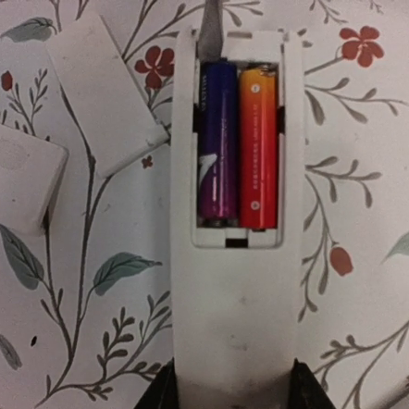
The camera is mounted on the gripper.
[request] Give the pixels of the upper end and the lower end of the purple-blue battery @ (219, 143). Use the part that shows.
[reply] (220, 61) and (217, 226)
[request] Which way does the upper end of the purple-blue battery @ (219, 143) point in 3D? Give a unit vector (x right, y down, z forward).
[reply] (0.01, -1.00, -0.02)
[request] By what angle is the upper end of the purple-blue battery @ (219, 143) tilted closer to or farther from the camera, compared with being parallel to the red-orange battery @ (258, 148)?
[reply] 0 degrees
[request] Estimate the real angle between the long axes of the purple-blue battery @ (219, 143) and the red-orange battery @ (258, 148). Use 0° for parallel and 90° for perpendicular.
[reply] 1 degree
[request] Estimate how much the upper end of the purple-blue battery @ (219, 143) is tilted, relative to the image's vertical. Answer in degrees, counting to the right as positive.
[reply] 1
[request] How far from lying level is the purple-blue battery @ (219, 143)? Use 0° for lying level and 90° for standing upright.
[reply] 0 degrees
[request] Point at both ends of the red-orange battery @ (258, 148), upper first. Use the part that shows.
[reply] (257, 67) and (258, 229)
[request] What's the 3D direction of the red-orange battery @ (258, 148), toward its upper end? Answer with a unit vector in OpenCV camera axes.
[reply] (0.00, -1.00, -0.02)
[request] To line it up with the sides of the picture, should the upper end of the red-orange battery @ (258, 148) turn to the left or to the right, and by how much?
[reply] 0 degrees
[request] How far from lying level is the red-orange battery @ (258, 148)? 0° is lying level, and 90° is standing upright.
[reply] 0 degrees
